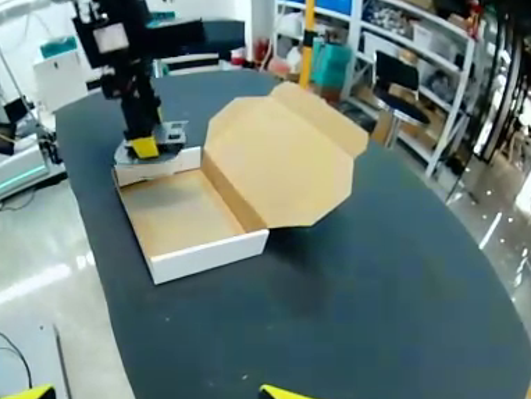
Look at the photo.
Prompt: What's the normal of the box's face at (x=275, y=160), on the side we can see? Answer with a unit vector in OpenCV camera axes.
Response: x=-0.33, y=-0.49, z=-0.81

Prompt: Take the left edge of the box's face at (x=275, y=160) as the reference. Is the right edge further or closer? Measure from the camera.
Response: closer

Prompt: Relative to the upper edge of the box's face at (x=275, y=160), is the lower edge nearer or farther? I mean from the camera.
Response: nearer

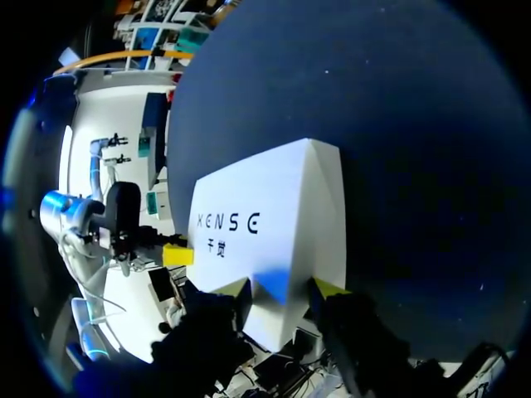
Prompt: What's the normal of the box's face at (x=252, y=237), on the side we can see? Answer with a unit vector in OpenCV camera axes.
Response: x=-0.73, y=-0.16, z=-0.67

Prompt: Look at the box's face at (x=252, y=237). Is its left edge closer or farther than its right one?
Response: farther

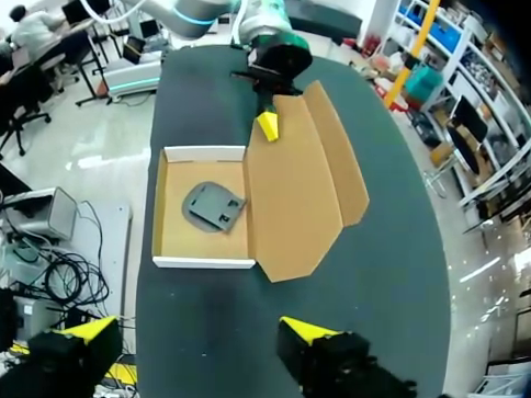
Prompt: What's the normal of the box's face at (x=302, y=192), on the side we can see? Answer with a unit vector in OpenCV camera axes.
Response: x=-0.85, y=-0.16, z=-0.51

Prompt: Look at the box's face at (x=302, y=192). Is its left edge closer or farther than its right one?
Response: farther

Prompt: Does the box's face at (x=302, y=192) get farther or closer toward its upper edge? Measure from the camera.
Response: farther

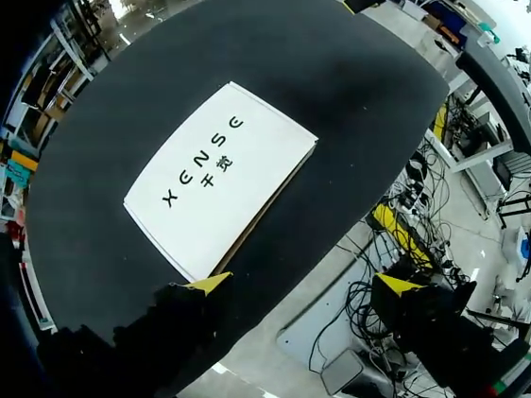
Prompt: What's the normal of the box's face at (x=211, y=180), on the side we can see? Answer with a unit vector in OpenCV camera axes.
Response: x=-0.04, y=-0.19, z=-0.98

